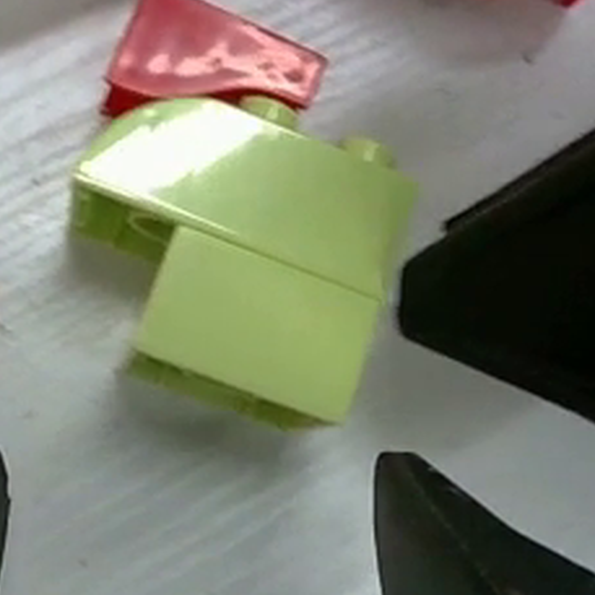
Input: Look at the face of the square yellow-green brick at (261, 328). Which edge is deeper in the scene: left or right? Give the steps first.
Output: Normal (right, down, forward): [0.18, -0.14, -0.97]
Result: right
